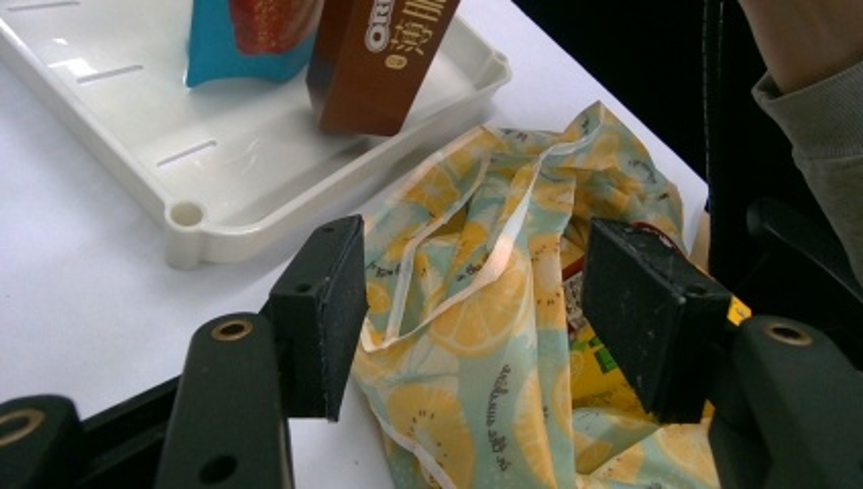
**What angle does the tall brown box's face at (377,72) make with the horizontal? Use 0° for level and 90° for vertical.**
86°

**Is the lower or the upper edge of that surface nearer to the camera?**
Upper

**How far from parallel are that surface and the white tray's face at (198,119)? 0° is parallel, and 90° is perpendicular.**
86°

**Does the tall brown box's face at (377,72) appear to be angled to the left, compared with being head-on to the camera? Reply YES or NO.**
NO

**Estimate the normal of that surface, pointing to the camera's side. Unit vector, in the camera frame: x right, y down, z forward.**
(0.21, 0.83, -0.52)

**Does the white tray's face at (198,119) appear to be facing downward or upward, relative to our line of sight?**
Up

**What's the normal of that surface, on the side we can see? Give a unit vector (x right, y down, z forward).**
(0.45, -0.50, -0.74)

